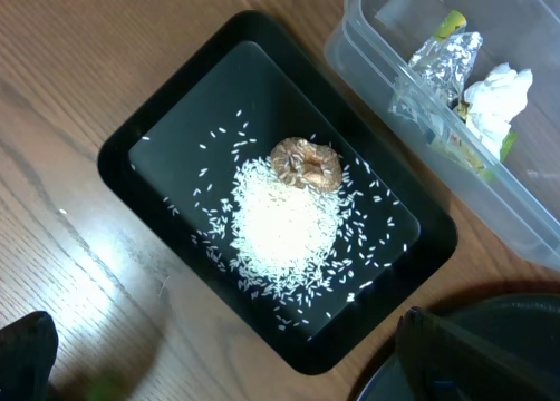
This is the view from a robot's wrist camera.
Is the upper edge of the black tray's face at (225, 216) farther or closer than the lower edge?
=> closer
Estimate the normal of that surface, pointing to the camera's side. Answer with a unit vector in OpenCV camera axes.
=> [0.18, 0.10, -0.98]
